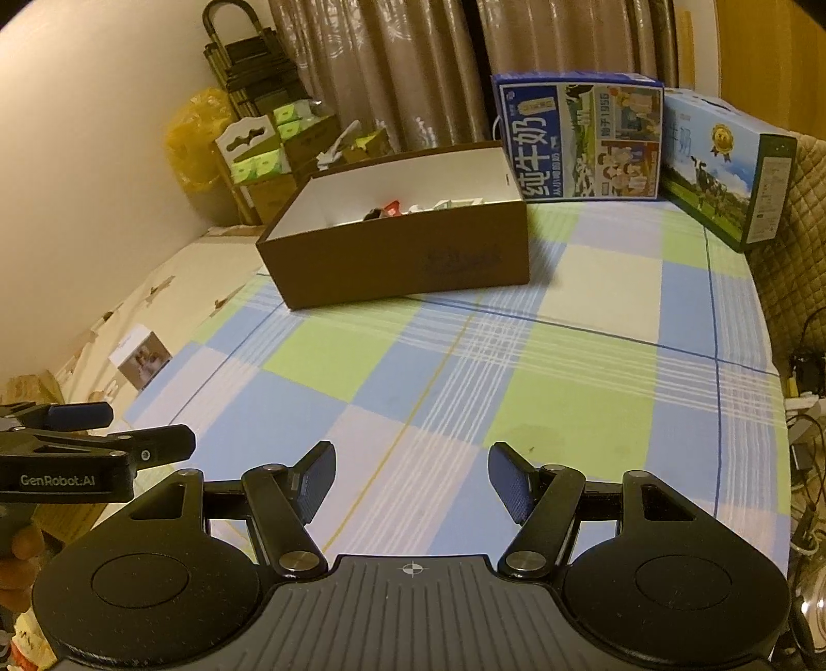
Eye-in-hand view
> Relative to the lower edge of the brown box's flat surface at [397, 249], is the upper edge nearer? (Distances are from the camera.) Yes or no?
Yes
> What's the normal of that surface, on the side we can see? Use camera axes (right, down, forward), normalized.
[-0.08, 0.72, -0.69]
